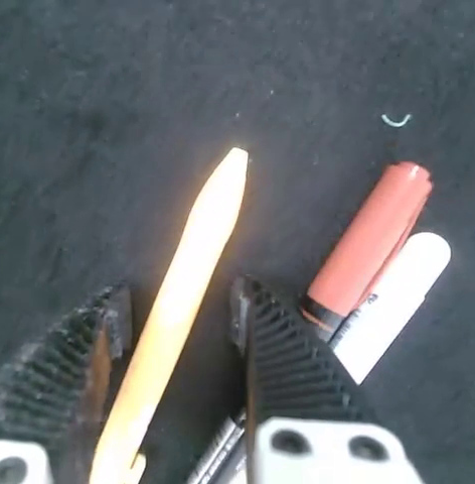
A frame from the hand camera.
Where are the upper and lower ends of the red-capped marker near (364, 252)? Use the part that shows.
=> (422, 167) and (311, 330)
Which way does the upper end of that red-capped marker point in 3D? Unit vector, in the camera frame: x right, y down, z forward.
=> [0.53, -0.85, -0.08]
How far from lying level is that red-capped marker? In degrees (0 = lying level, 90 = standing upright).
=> 1°
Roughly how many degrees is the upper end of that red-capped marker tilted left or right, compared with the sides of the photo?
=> 34° right
